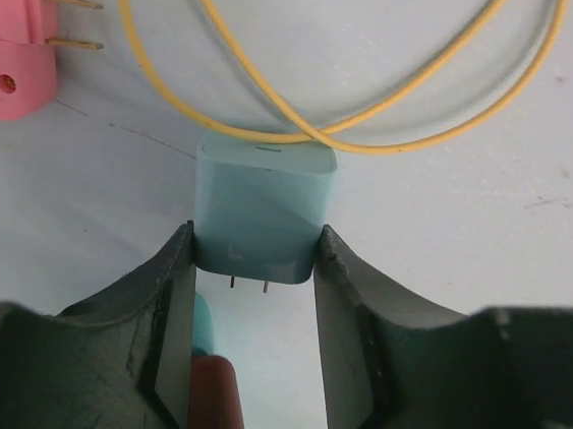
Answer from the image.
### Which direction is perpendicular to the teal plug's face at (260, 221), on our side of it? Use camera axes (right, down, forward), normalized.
[0.04, 0.49, -0.87]

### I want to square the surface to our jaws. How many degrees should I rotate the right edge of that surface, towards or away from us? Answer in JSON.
{"turn": "away", "degrees": 1}

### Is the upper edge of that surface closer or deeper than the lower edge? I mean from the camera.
Closer.

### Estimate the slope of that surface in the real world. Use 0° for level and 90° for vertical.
1 degree.

